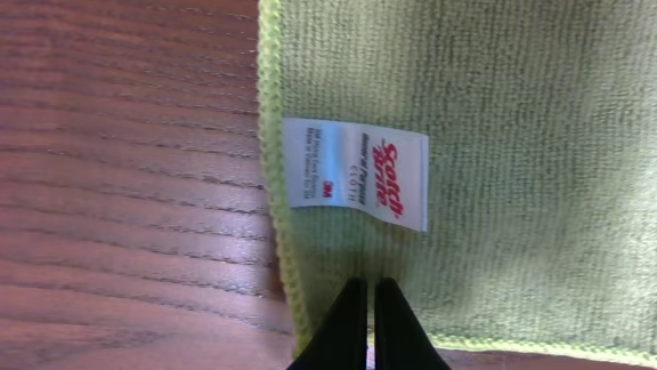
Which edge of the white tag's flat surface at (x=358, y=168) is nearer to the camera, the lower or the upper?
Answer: Upper.
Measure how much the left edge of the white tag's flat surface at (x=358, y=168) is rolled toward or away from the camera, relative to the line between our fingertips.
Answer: Toward by 1°.
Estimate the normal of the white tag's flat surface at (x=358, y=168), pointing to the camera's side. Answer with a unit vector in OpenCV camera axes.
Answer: x=-0.09, y=0.22, z=-0.97
